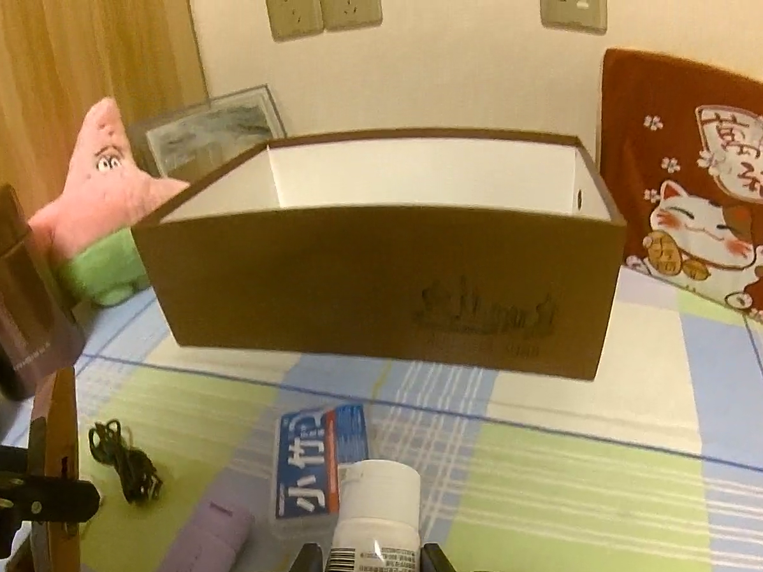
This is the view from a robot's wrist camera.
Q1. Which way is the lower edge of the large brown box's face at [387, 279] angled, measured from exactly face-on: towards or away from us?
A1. away from us

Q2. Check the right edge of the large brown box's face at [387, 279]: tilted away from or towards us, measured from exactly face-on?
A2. towards us

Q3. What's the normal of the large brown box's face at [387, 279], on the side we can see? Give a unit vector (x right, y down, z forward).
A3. x=-0.24, y=0.53, z=-0.81

